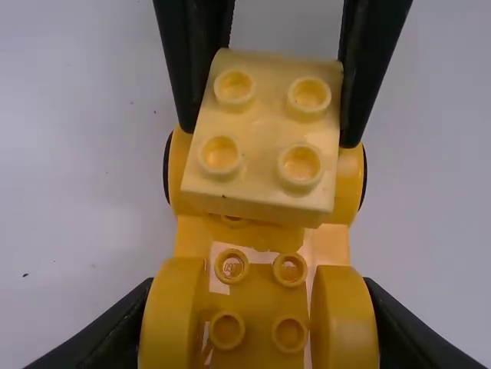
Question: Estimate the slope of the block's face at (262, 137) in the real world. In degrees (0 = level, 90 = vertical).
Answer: 2 deg.

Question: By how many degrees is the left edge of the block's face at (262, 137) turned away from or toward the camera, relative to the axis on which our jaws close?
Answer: 0 deg.

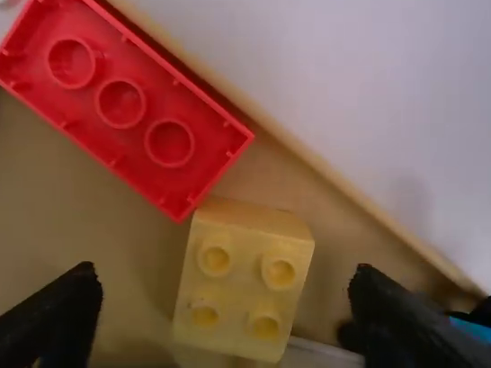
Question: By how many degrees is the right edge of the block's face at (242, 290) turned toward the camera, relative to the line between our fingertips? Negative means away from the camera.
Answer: 5

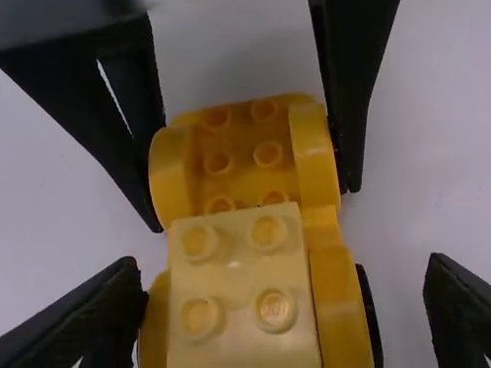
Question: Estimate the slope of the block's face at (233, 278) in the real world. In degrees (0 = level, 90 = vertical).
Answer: 2 deg.

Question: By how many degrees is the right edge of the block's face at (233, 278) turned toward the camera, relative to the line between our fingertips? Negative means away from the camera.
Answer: 5

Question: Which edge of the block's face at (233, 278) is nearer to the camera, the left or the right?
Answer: Right.

